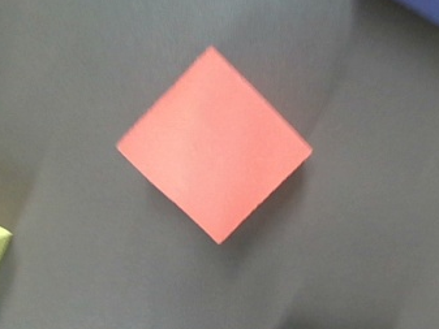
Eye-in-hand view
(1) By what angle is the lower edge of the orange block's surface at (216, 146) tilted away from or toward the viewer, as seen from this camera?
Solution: away by 1 deg
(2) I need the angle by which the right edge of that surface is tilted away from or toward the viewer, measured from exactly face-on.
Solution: toward by 5 deg
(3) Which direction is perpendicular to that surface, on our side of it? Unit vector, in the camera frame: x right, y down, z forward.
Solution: x=-0.08, y=0.04, z=-1.00
